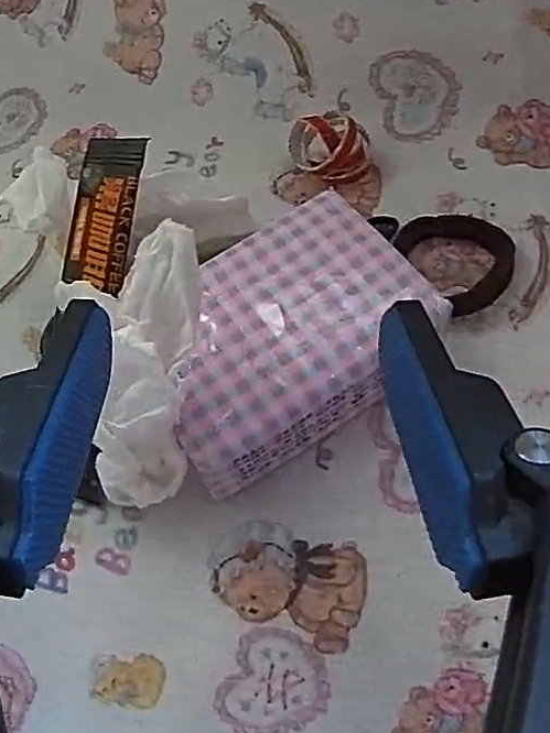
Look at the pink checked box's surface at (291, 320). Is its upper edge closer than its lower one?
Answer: Nope.
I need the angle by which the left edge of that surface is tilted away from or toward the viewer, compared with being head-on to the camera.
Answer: 5 degrees away.
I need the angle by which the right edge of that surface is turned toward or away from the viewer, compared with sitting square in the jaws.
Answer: 8 degrees toward.
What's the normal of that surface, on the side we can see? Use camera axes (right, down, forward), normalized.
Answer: [-0.10, -0.42, -0.90]
